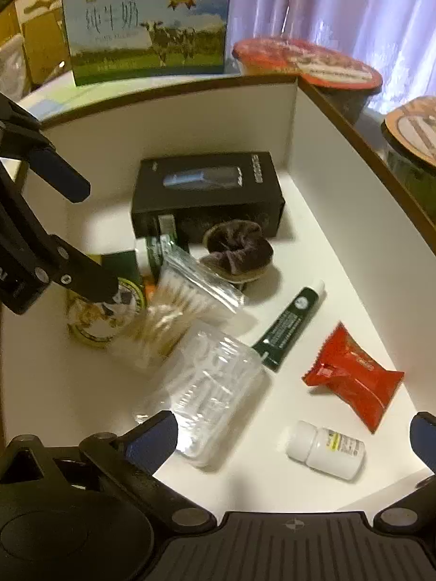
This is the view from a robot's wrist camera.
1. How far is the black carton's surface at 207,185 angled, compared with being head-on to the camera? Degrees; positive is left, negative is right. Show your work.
Normal (right, down, forward): x=-0.04, y=-0.54, z=-0.84
Result: 4
